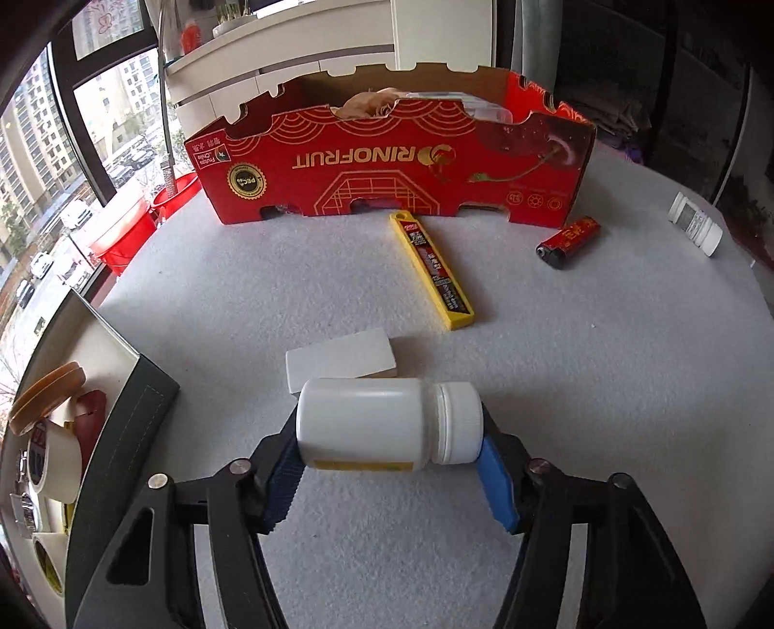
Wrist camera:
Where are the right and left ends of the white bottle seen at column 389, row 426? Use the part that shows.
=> column 482, row 422 and column 296, row 423
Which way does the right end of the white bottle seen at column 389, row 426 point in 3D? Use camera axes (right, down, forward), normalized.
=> (1.00, 0.01, 0.04)
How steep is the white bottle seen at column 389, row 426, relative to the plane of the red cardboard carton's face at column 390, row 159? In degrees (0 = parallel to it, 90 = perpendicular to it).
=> 8 degrees
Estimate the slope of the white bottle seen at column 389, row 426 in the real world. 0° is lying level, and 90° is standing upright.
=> 7 degrees
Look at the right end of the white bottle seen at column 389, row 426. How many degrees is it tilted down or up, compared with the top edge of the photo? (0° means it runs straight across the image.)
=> 0 degrees
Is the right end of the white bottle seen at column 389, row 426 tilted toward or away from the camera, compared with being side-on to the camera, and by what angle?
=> Away from the camera by 3 degrees
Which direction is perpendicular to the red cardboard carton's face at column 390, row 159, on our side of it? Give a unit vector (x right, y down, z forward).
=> (-0.12, 0.82, -0.55)
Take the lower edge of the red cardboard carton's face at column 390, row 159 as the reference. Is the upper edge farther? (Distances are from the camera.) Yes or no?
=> No
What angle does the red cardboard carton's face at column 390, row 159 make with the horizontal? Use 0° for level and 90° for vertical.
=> 88 degrees
